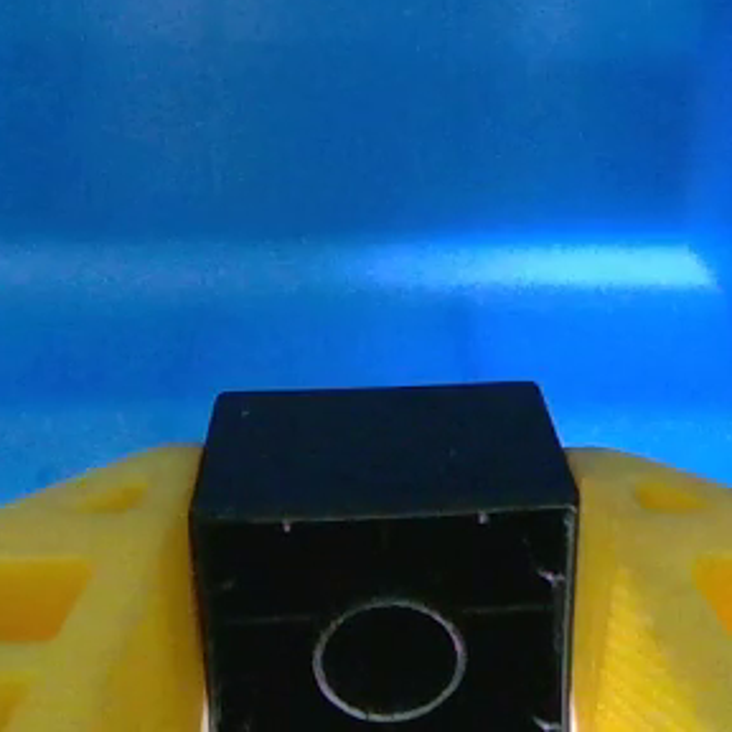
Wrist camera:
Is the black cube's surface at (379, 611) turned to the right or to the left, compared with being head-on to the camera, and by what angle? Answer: 1 degree to the right
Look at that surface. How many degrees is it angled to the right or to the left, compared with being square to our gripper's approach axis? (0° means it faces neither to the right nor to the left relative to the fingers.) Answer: 0 degrees
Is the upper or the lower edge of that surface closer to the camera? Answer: the upper edge
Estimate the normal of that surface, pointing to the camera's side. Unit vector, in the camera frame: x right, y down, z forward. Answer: [0.00, 0.45, -0.89]
